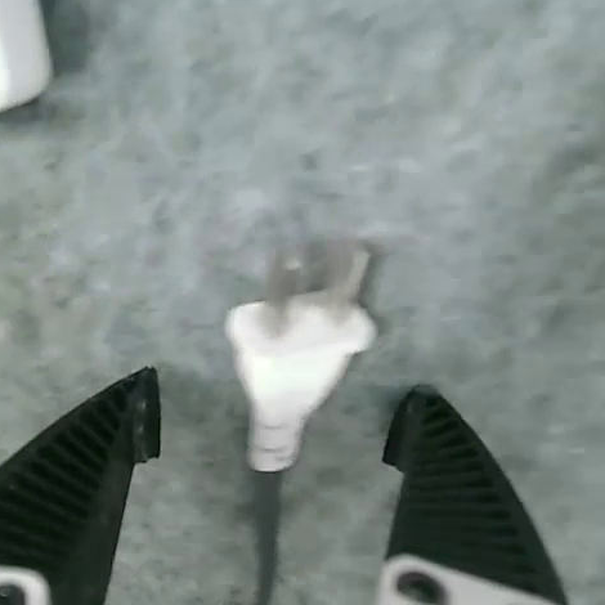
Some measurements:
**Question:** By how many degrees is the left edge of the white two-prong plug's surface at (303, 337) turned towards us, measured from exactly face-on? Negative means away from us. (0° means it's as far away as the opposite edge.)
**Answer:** 2

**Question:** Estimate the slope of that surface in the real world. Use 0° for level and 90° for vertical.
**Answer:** 7°

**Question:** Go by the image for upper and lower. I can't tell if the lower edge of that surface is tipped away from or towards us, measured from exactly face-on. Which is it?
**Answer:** Away from us

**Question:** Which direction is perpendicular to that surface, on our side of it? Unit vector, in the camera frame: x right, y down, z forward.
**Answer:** x=0.04, y=0.36, z=-0.93

